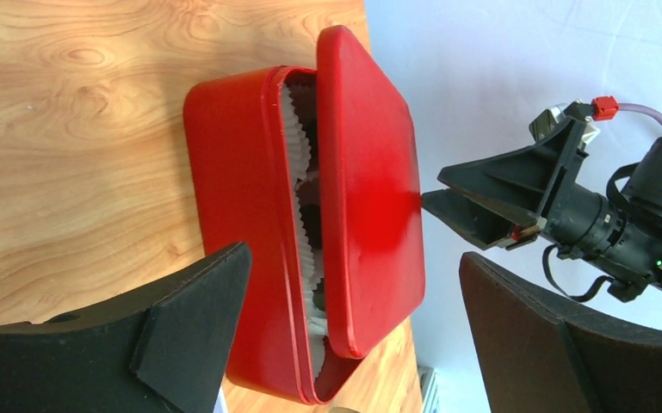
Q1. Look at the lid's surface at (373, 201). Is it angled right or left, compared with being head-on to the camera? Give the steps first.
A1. Normal (right, down, forward): x=0.90, y=-0.07, z=-0.43
Result: right

